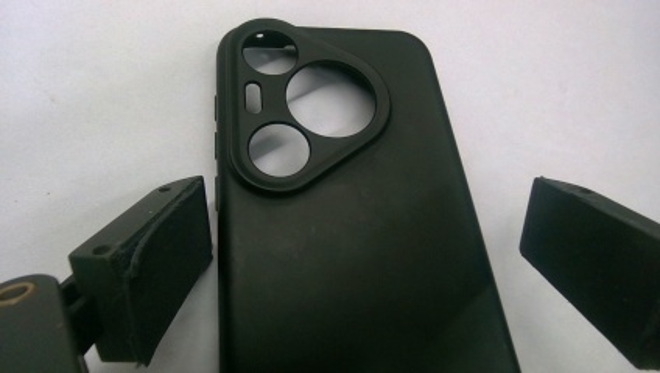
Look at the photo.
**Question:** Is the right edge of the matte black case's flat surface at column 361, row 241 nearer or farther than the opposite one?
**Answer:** Farther

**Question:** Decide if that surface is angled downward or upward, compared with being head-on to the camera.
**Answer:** Upward

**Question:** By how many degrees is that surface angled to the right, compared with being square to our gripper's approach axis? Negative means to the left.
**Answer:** 10

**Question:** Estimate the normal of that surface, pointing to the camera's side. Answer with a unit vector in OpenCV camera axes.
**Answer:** [0.14, -0.34, -0.93]

